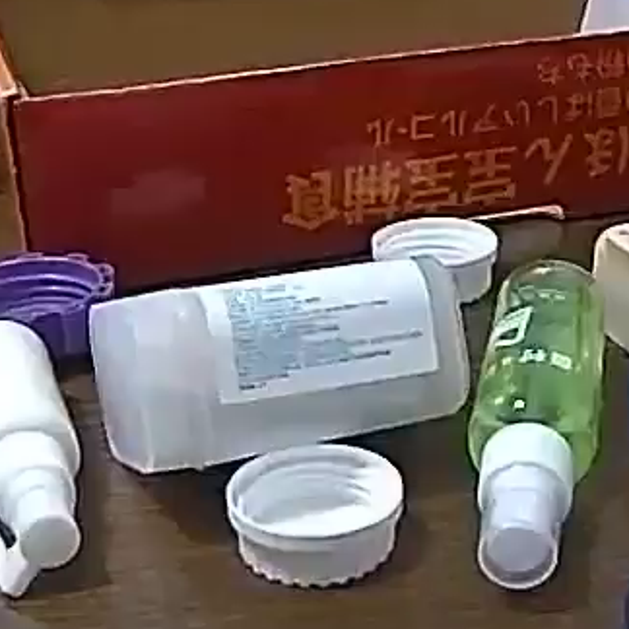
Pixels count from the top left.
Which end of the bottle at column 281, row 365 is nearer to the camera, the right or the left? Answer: Left.
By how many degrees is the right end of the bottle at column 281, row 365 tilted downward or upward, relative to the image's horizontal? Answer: 14 degrees up.
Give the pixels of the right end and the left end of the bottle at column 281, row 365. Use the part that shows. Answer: column 462, row 321 and column 100, row 408
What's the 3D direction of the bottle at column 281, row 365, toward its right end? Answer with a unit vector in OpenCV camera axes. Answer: (0.94, -0.22, 0.27)
